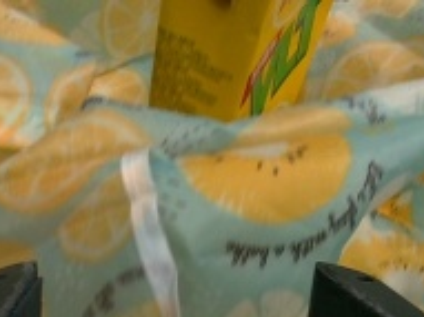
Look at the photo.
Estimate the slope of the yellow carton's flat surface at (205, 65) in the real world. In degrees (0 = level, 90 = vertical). 85 degrees
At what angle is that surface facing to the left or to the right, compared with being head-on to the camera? left by 31 degrees
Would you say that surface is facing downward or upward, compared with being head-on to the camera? down
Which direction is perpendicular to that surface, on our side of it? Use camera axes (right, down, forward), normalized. (-0.48, 0.41, -0.77)
